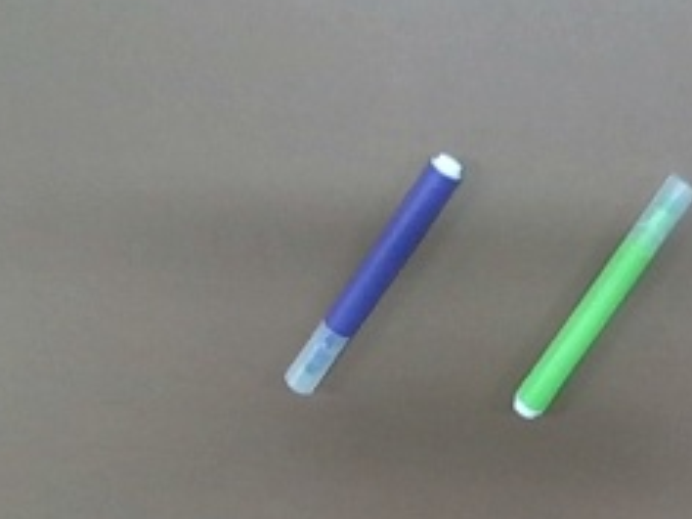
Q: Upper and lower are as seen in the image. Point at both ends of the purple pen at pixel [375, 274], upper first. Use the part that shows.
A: [455, 159] and [294, 391]
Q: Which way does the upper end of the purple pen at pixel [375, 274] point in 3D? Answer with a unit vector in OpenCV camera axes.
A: [0.54, -0.79, -0.29]
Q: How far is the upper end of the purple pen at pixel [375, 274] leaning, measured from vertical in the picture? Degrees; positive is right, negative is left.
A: 35
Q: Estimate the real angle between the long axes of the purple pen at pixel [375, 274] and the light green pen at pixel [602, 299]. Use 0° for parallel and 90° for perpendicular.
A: 3 deg
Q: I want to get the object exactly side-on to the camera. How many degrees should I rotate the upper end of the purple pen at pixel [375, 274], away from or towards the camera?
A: Turn it 17 deg away from the camera
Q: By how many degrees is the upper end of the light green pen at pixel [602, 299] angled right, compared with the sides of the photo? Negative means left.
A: 35
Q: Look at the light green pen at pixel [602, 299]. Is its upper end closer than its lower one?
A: Yes
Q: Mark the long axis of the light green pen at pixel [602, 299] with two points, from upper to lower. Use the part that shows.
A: [685, 182] and [519, 415]
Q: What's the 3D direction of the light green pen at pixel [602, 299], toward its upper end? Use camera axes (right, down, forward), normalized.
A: [0.52, -0.81, -0.26]
